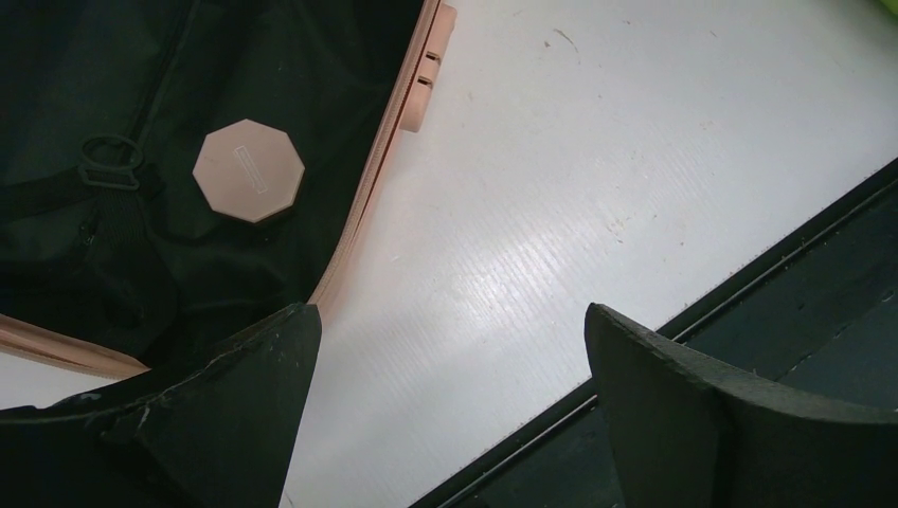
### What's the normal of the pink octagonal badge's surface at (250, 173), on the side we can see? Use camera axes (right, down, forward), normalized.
[0.22, -0.07, -0.97]

